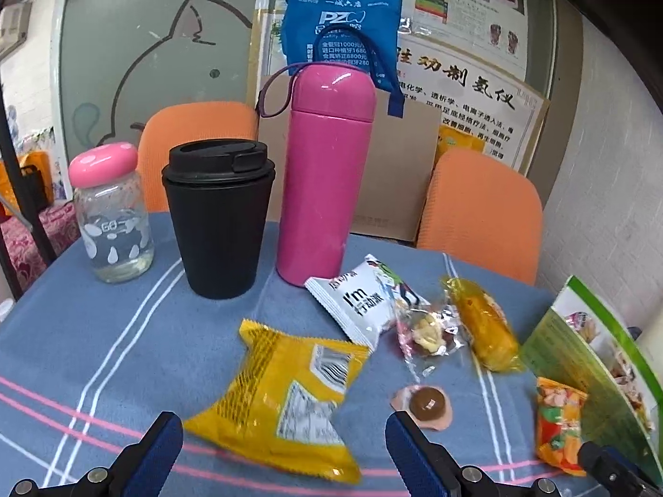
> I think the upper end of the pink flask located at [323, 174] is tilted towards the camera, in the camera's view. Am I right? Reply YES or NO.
YES
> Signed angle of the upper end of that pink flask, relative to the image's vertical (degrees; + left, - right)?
-8
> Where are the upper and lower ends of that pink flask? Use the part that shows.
[337, 64] and [305, 287]
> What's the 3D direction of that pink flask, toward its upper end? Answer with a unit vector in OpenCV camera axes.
x=0.18, y=-0.86, z=-0.47
